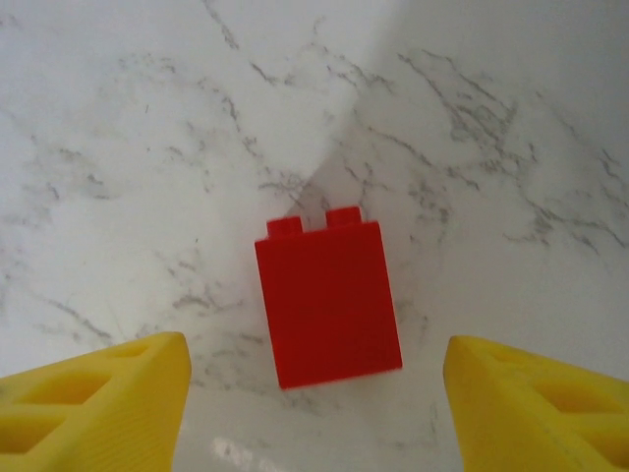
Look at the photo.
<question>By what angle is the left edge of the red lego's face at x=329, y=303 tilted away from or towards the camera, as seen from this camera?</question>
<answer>towards the camera by 4 deg</answer>
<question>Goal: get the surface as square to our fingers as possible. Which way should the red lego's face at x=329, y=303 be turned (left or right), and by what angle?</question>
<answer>turn it left by 3 deg</answer>
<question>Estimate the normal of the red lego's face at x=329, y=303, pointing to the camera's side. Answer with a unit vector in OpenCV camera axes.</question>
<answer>(0.04, 0.00, -1.00)</answer>
